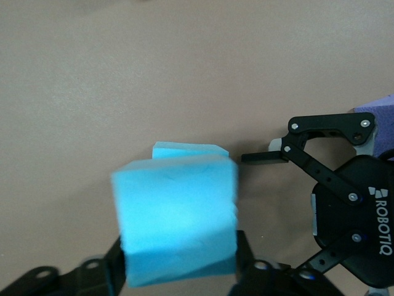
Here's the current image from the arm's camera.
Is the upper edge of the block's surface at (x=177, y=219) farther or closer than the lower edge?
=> Closer
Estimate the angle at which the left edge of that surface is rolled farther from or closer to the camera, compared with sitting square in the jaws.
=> Closer by 8 degrees
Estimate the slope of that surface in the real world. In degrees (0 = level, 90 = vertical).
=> 2 degrees
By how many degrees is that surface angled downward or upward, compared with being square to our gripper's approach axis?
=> Down by 3 degrees
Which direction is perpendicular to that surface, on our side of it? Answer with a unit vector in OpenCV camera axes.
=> (0.13, 0.13, -0.98)
